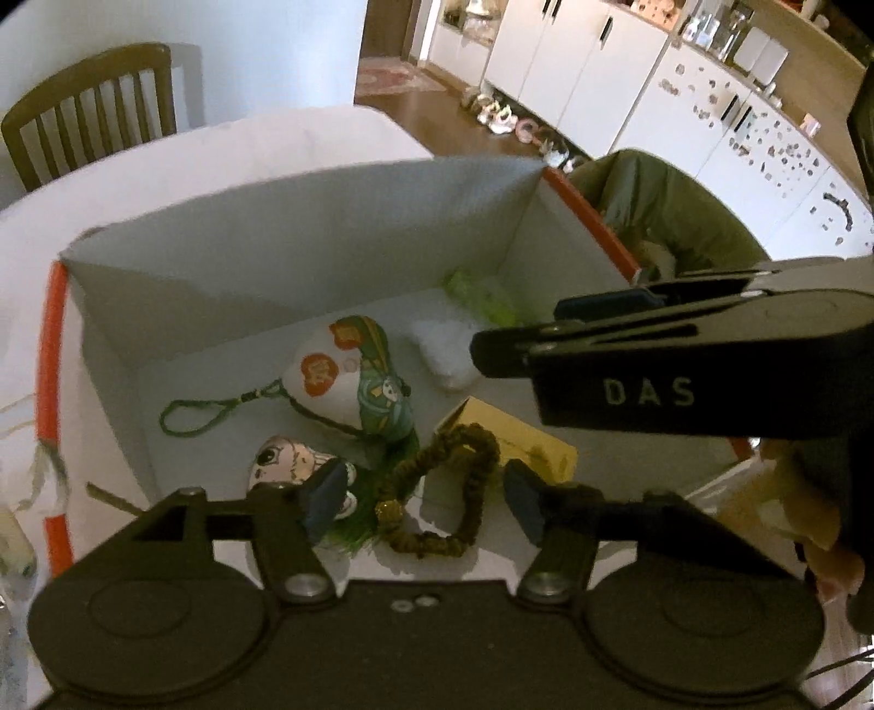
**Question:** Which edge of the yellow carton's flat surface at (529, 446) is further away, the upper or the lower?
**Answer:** Upper.

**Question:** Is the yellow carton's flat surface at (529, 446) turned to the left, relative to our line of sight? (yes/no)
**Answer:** No.

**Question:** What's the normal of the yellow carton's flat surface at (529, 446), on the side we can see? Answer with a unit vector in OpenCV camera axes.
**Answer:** (0.28, -0.52, -0.81)

